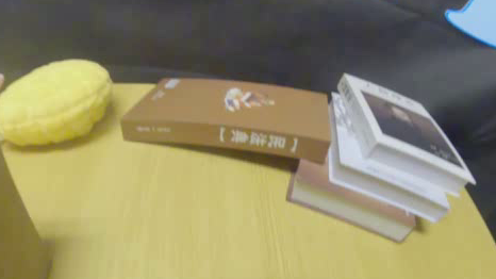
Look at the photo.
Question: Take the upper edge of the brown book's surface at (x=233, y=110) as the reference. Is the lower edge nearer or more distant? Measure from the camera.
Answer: Nearer

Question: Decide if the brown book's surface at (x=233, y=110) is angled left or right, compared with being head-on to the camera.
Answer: Right

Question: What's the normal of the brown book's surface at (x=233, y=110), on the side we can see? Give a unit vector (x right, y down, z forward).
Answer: [0.11, -0.83, -0.55]

